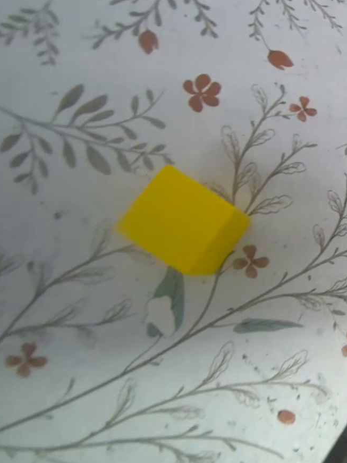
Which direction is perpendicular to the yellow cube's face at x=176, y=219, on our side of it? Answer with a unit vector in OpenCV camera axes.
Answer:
(-0.36, -0.11, -0.93)
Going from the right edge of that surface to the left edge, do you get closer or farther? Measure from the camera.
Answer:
farther
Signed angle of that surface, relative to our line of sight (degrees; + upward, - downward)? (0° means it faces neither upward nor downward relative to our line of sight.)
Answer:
8
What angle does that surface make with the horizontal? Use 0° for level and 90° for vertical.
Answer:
1°
